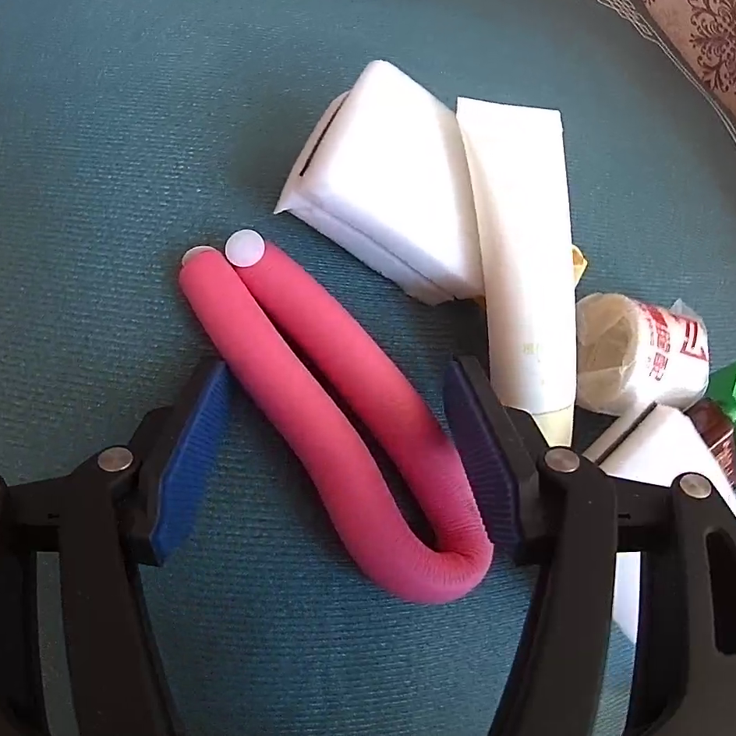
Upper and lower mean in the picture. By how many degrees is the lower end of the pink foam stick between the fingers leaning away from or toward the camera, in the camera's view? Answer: Toward by 1 degree.
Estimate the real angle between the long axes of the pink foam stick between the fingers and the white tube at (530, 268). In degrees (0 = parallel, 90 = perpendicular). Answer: 36 degrees.
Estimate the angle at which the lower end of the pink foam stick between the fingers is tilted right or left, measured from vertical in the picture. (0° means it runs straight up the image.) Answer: Right by 36 degrees.
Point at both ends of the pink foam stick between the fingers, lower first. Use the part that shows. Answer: (474, 587) and (219, 232)
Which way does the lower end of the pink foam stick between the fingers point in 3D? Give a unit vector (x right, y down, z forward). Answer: (0.58, 0.81, -0.06)
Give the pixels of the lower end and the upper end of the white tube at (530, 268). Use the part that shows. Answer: (531, 447) and (510, 90)
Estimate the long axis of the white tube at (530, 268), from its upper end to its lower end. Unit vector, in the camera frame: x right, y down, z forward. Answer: (0.02, 0.99, 0.12)
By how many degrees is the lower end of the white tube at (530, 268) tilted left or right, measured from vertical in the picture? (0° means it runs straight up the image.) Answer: Right by 3 degrees.
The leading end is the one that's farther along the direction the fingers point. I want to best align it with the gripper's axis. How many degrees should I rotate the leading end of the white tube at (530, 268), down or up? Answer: Turn it down by 67 degrees.
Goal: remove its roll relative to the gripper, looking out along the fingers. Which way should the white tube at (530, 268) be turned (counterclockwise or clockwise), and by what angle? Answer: Turn it clockwise by 2 degrees.
